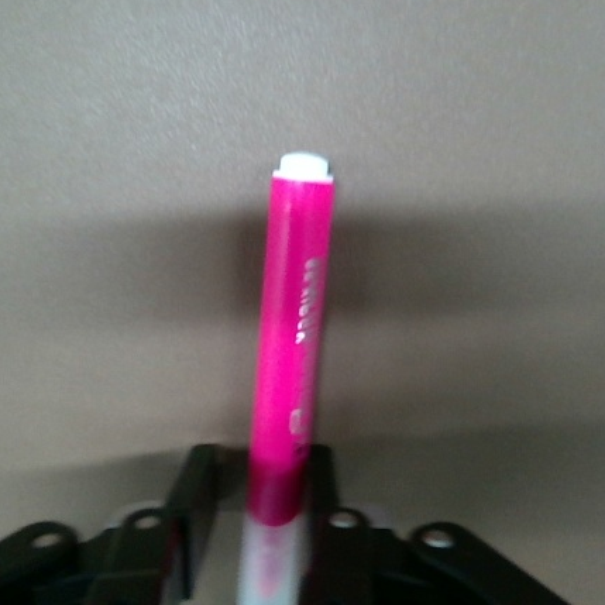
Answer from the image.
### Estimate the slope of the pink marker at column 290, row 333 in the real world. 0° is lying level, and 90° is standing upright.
1°

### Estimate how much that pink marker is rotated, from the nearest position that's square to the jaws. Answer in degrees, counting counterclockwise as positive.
-6

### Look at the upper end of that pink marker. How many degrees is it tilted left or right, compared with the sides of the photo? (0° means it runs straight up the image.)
right by 5°

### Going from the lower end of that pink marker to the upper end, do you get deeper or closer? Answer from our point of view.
closer

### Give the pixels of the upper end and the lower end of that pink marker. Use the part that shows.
column 305, row 153 and column 275, row 525

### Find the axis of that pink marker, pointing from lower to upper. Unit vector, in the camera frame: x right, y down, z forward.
(0.08, -0.97, -0.22)

